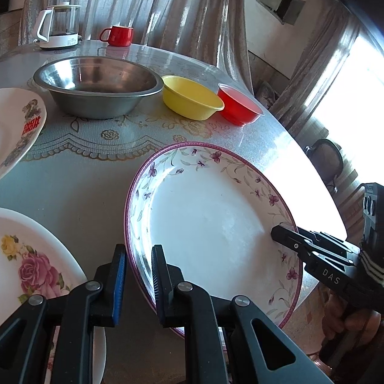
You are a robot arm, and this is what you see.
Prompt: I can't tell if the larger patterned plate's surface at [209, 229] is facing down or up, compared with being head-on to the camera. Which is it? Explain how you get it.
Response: Normal (right, down, forward): x=0.46, y=-0.53, z=-0.71
Result: Up

